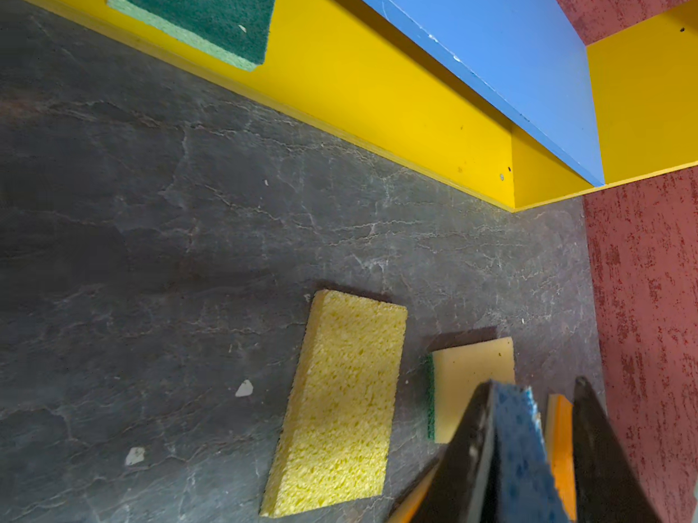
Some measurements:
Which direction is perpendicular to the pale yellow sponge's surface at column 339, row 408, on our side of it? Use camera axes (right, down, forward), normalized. [0.57, -0.14, -0.81]
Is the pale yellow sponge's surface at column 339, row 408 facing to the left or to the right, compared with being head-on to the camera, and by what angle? to the right by 35°
